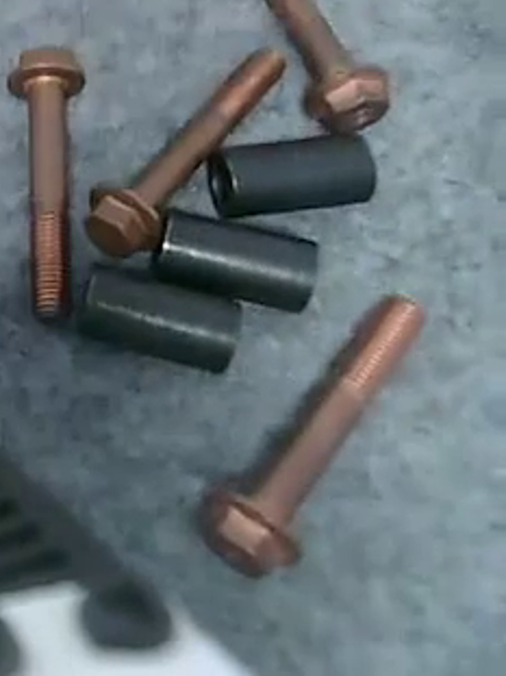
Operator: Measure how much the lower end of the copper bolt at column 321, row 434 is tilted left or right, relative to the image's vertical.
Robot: 34 deg left
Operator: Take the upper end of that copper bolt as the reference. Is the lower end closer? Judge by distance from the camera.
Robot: yes
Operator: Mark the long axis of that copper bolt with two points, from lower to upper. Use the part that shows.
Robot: column 233, row 566 and column 409, row 299
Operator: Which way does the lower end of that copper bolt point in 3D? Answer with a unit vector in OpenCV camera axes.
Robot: x=-0.49, y=0.69, z=-0.54
